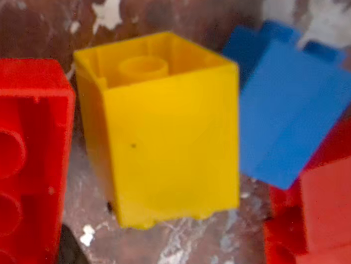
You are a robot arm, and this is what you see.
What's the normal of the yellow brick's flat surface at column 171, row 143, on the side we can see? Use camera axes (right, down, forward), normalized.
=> [0.43, 0.46, -0.78]
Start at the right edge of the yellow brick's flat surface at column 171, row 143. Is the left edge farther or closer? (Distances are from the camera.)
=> closer
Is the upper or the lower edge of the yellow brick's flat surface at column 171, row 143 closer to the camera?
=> upper
